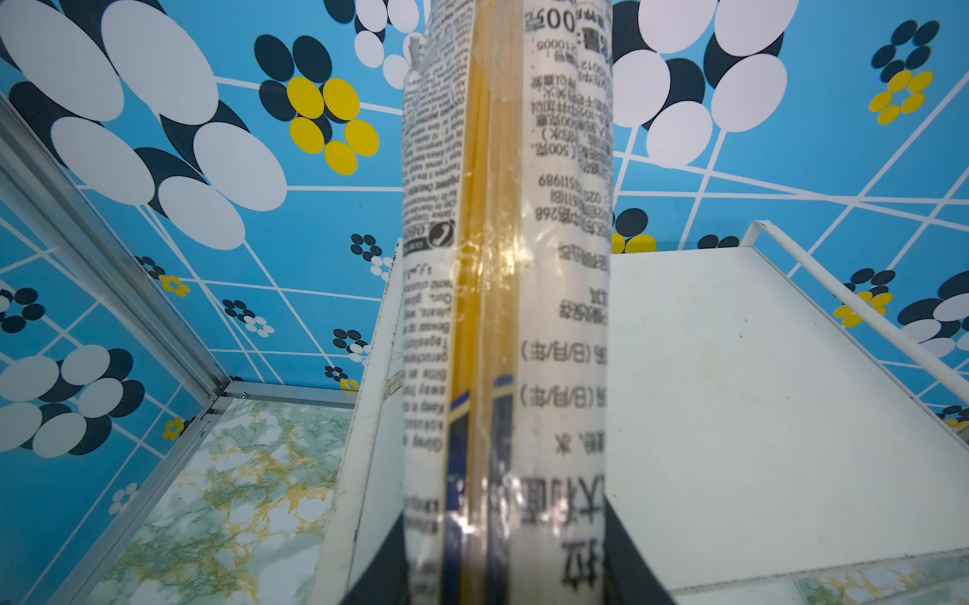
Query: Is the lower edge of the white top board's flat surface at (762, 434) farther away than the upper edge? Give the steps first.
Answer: Normal (right, down, forward): [-0.04, -0.73, -0.68]
Result: No.
